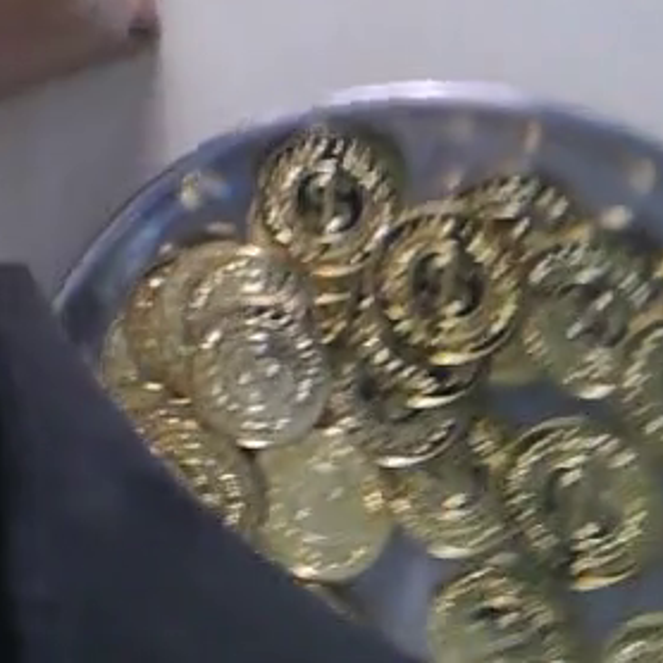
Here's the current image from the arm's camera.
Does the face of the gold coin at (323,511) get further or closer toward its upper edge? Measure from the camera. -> Closer
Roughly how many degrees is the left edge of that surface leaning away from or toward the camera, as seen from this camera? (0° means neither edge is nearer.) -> Away by 7 degrees
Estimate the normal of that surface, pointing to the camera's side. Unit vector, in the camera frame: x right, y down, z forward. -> [-0.10, 0.15, -0.98]
